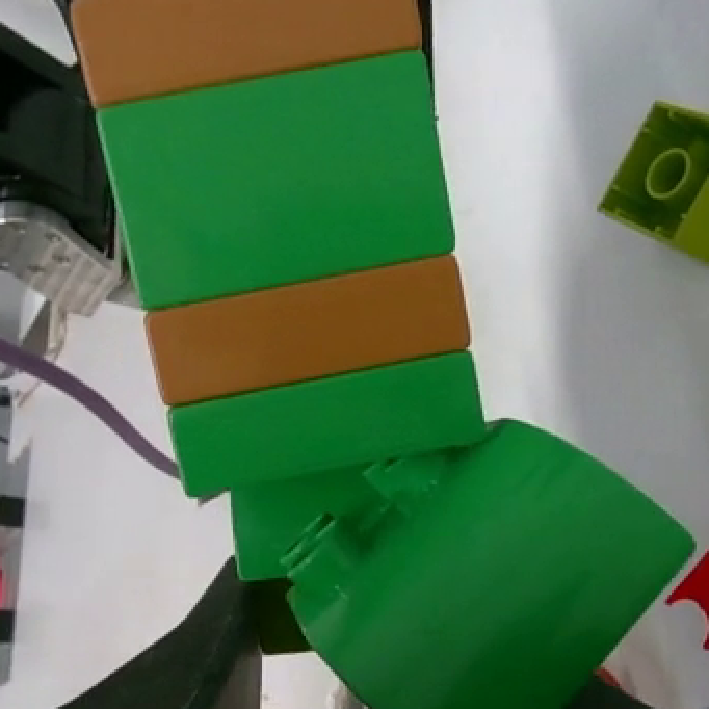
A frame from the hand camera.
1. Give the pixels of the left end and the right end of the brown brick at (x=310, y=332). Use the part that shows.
(x=154, y=363) and (x=464, y=302)
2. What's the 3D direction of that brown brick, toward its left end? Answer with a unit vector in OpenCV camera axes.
x=-0.98, y=0.19, z=-0.02
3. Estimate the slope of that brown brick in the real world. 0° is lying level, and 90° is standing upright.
49 degrees
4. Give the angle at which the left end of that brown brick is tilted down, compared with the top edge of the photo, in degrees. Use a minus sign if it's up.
11
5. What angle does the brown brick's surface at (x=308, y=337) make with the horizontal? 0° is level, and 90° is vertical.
61 degrees
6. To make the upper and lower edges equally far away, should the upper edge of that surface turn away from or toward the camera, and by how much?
Turn it away from the camera by 3 degrees
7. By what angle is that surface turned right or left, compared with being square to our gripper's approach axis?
Right by 3 degrees
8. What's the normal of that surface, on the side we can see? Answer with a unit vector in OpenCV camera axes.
x=0.03, y=0.07, z=-1.00
